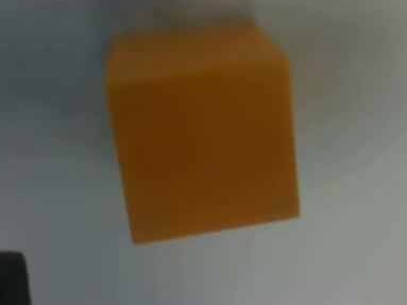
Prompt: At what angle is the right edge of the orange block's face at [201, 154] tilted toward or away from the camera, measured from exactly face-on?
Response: 8 degrees away from the camera

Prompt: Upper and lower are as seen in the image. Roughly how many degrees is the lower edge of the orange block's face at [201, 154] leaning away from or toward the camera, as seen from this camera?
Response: 21 degrees away from the camera

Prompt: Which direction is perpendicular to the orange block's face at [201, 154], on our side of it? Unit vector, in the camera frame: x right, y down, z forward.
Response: (0.13, 0.36, -0.92)

